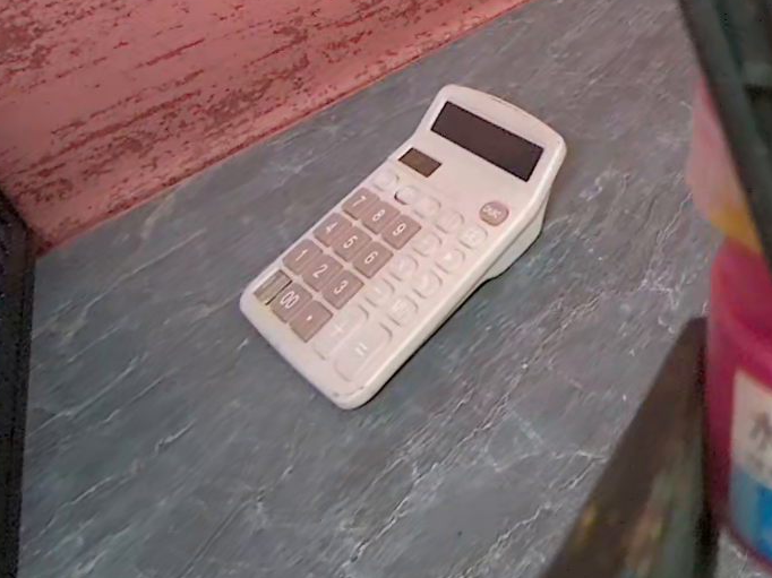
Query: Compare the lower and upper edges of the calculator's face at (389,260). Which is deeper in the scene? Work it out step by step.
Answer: Normal (right, down, forward): [-0.51, -0.56, -0.65]
Result: The upper edge.
